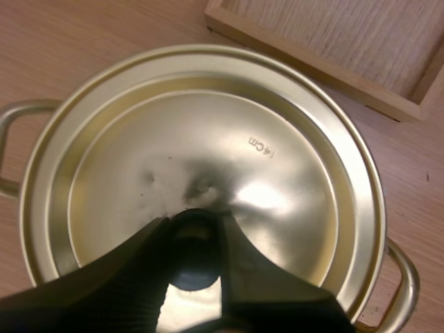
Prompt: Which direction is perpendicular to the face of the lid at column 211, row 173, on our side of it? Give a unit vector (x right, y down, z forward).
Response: x=-0.04, y=0.13, z=-0.99

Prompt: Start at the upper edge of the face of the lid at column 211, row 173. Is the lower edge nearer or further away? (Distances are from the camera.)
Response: further away

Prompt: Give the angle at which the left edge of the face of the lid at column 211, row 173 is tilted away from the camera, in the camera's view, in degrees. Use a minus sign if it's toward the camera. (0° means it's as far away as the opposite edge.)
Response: 5

